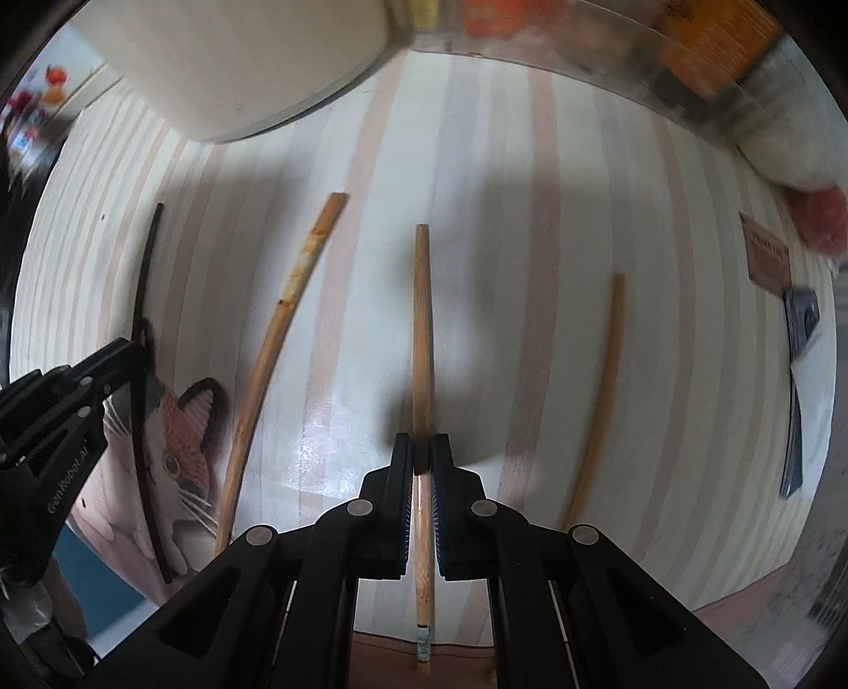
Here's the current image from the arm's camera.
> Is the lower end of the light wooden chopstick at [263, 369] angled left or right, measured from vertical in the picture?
left
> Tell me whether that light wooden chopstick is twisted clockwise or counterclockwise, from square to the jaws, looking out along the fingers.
clockwise
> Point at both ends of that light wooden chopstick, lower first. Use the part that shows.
[221, 557] and [340, 191]
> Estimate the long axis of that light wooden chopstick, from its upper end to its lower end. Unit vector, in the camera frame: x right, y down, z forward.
[-0.39, 0.92, 0.00]
